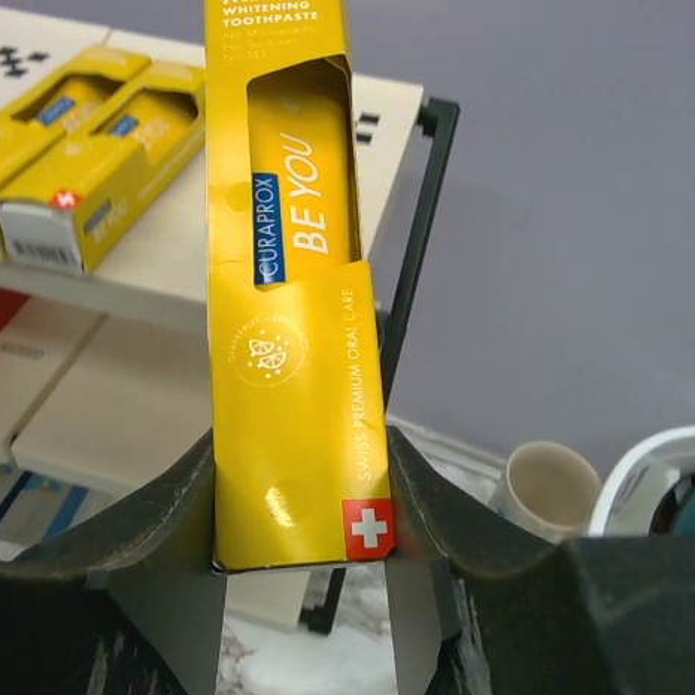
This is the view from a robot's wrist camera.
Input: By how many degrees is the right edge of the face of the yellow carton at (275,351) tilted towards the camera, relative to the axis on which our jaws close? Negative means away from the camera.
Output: 3
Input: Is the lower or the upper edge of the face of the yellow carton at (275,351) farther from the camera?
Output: Upper
